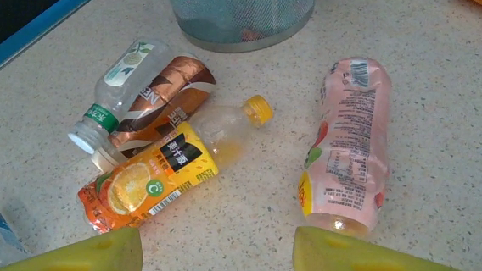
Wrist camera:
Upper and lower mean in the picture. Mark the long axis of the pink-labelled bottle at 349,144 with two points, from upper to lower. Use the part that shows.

359,58 and 338,232

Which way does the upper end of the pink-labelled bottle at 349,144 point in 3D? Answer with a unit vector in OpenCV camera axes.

x=0.27, y=-0.80, z=0.54

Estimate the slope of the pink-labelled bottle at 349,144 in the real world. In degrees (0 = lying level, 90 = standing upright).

1 degree.

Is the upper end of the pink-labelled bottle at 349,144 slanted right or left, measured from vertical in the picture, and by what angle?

Right by 7 degrees.

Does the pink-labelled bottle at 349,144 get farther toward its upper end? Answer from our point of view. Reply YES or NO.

YES

